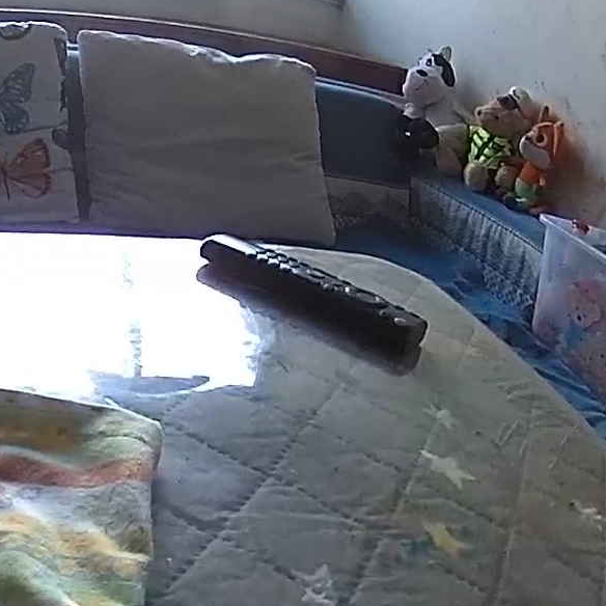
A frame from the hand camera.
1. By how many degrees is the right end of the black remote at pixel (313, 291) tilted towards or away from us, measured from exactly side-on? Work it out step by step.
Ends: right (421, 345); left (202, 242)
Axis, left to right (right, down, forward): (0.84, 0.37, -0.40)
Result: Towards us by 24 deg.
